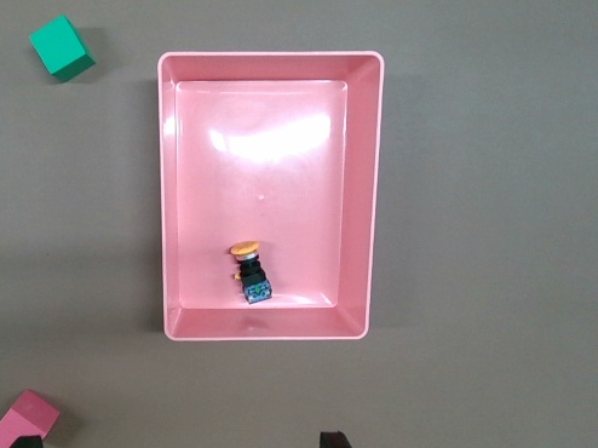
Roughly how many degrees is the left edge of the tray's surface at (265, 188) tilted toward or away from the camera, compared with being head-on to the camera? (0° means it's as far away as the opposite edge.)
6° toward
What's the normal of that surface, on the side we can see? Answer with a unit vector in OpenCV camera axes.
[0.17, 0.12, -0.98]
